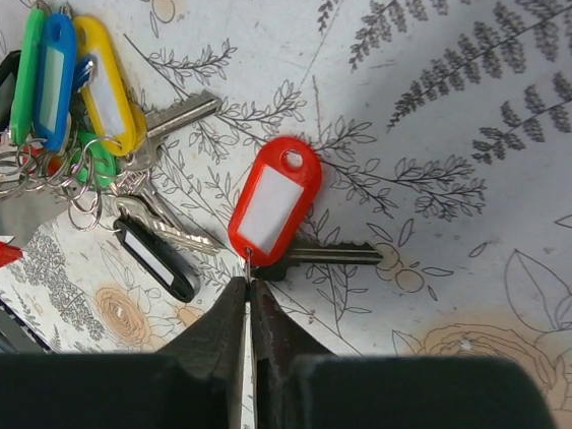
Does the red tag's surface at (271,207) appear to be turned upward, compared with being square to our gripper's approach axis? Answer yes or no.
yes
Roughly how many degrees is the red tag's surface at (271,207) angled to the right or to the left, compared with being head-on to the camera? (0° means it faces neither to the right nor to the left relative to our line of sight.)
31 deg left
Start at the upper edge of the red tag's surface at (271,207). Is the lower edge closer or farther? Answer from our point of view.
farther
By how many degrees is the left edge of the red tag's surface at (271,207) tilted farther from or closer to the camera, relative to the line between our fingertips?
32 deg farther
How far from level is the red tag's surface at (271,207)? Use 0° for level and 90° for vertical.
5 deg
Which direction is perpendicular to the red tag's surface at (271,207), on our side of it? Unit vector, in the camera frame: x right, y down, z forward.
x=-0.46, y=0.33, z=-0.82
